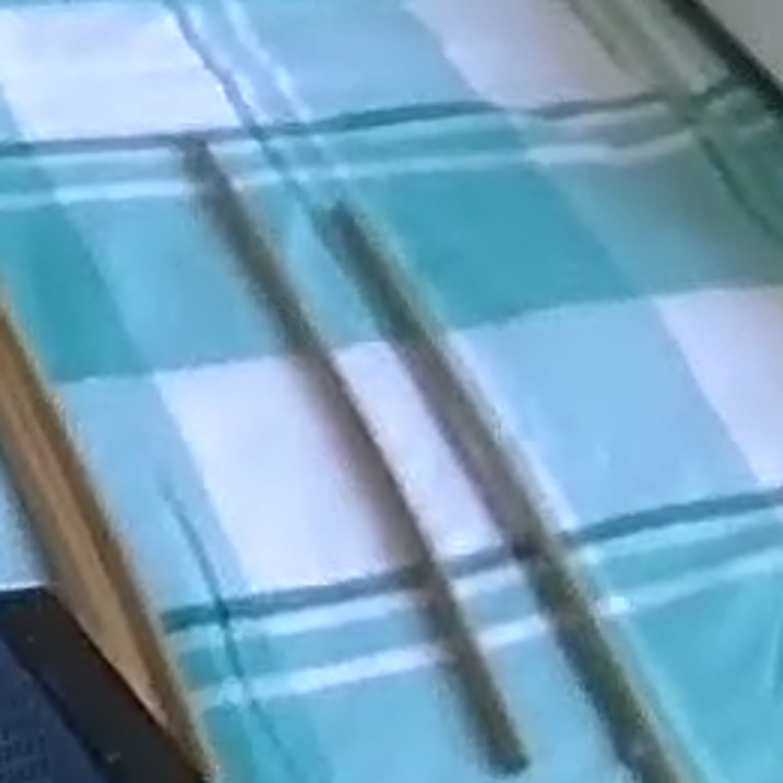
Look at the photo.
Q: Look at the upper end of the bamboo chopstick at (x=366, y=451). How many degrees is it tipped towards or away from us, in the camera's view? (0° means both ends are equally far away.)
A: Away by 37 deg
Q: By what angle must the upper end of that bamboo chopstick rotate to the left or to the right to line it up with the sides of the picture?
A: Turn it right by 28 deg
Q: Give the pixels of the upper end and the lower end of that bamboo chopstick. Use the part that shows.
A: (x=189, y=140) and (x=520, y=771)
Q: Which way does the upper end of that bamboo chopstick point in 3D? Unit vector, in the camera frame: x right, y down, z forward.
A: (-0.43, -0.67, 0.60)
